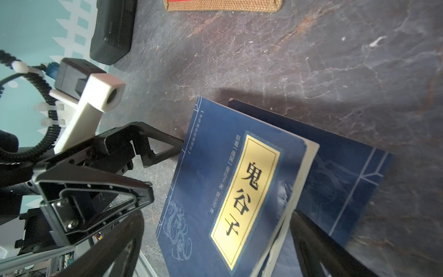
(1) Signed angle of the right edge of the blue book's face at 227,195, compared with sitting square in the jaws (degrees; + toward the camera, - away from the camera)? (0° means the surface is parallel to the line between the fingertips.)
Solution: 44
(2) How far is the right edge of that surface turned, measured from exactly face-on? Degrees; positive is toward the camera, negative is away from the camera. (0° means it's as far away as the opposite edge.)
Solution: 42
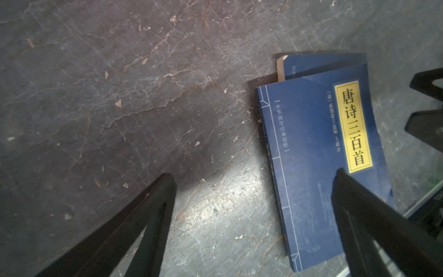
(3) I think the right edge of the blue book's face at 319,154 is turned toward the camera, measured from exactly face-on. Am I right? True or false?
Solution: False.
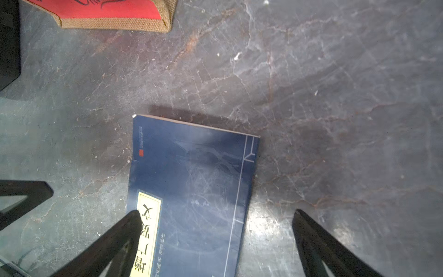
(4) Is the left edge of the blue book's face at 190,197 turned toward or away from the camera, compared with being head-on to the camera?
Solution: Away.
